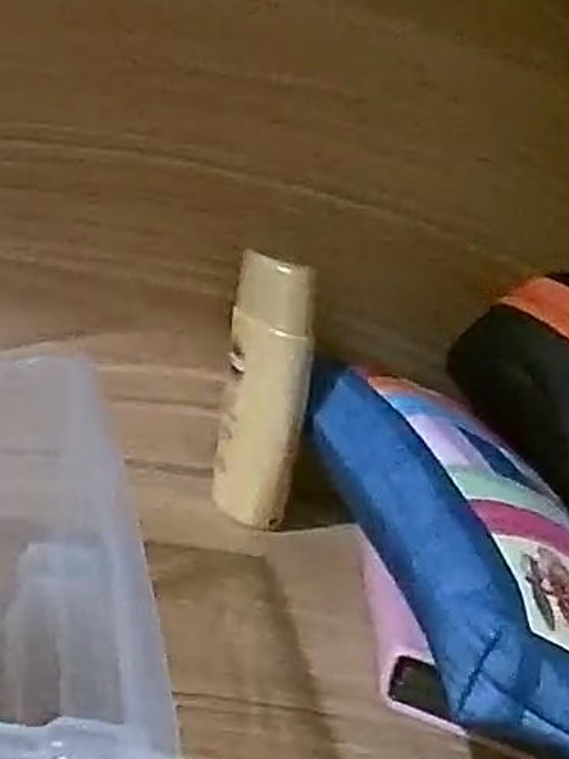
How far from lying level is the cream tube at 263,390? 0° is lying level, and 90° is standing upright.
88 deg
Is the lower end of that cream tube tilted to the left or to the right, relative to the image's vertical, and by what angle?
7 deg to the left
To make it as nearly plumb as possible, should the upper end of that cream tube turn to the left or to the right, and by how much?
turn it 1 deg to the right
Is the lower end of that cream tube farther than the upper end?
yes
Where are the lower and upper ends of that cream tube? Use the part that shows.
243,524 and 276,257
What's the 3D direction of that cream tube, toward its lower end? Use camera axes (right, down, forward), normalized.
x=-0.20, y=0.94, z=0.26
